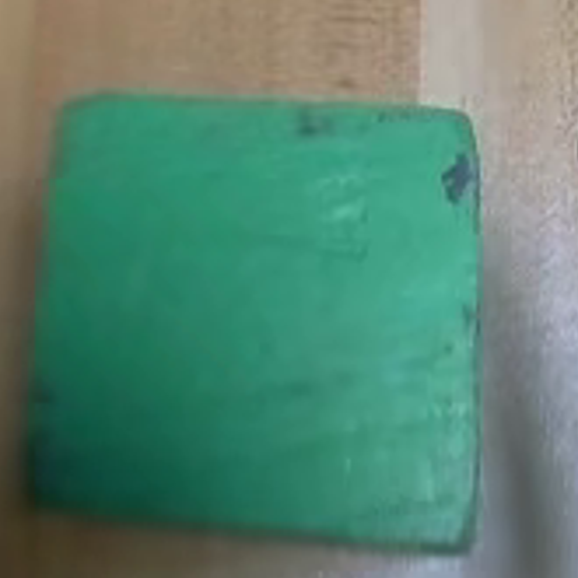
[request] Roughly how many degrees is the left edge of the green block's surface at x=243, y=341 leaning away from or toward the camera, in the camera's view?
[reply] toward by 1 degree
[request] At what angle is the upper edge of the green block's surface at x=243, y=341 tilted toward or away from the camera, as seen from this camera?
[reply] away by 7 degrees
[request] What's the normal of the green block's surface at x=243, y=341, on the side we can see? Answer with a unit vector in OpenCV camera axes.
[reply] [0.04, -0.15, -0.99]
